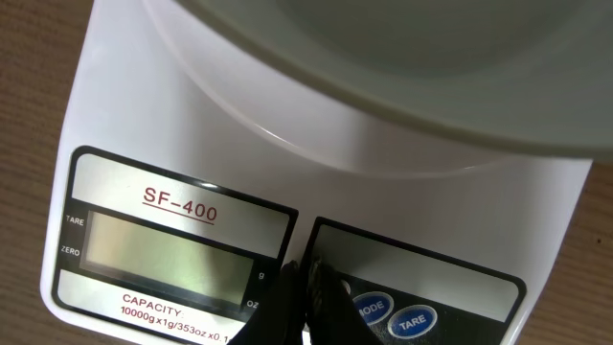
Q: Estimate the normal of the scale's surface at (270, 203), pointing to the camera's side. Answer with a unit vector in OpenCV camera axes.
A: [-0.03, 0.18, -0.98]
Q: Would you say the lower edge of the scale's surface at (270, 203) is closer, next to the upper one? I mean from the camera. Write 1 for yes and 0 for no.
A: 0
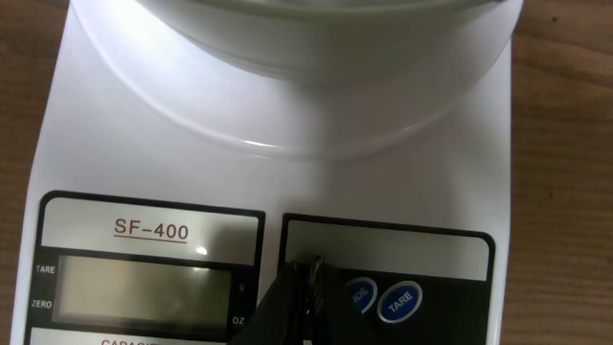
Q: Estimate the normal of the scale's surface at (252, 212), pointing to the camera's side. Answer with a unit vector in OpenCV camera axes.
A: [0.04, -0.06, -1.00]
